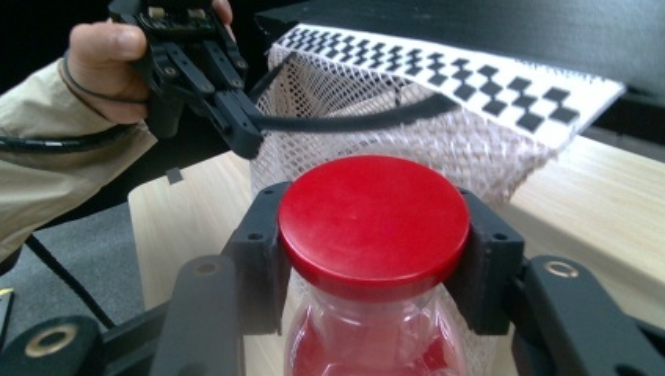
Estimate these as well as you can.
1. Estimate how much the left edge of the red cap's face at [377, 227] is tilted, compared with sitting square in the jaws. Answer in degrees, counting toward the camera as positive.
-2
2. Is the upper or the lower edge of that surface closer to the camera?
Lower.
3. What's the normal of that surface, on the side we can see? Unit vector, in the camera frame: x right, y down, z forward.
x=-0.02, y=-0.81, z=-0.59
